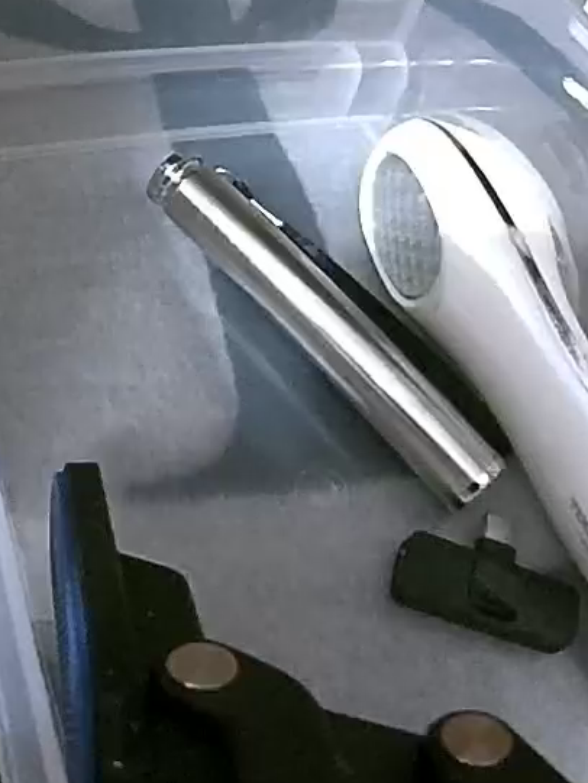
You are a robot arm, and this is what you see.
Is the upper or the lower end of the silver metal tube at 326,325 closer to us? the lower end
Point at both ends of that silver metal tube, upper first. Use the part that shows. 164,162 and 481,494
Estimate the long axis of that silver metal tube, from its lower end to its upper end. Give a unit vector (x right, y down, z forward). x=-0.67, y=-0.73, z=0.16
